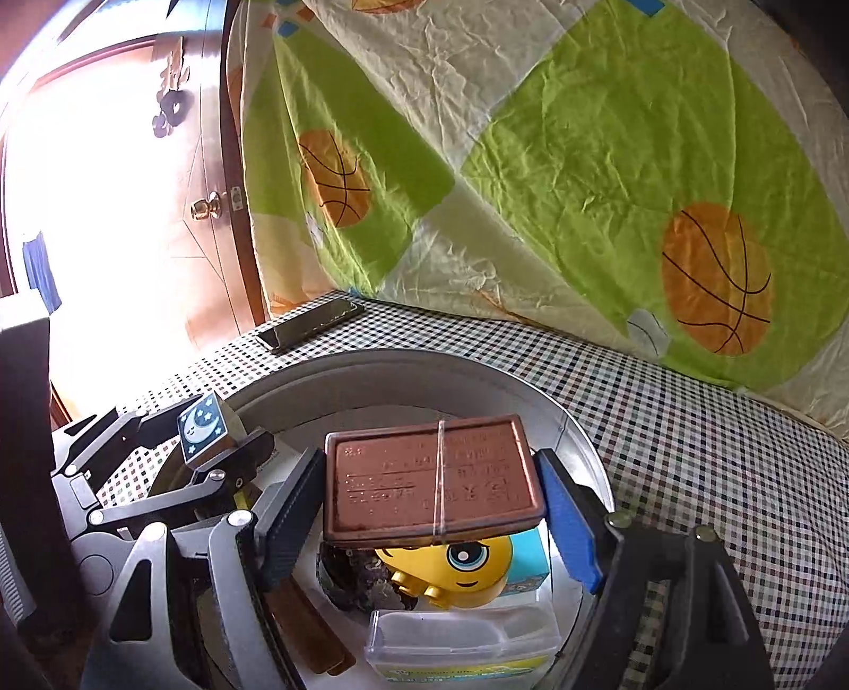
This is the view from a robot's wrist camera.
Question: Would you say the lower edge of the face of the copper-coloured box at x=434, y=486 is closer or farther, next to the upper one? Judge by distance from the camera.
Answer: Closer

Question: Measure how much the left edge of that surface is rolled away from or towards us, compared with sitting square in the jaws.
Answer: Away by 3 deg

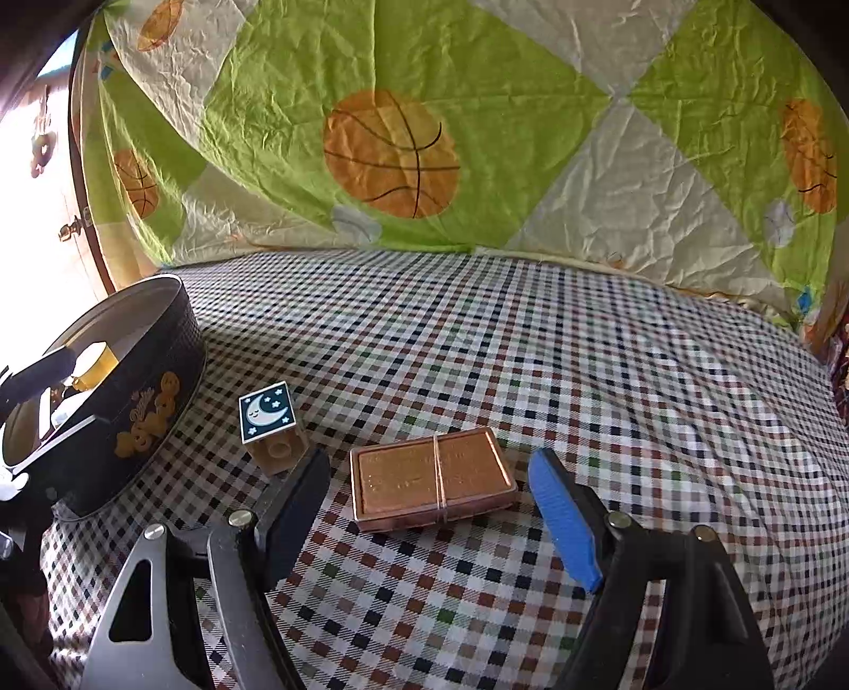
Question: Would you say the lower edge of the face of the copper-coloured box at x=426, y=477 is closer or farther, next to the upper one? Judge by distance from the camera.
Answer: Closer

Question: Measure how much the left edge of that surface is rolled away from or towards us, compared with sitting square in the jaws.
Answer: Away by 2 deg

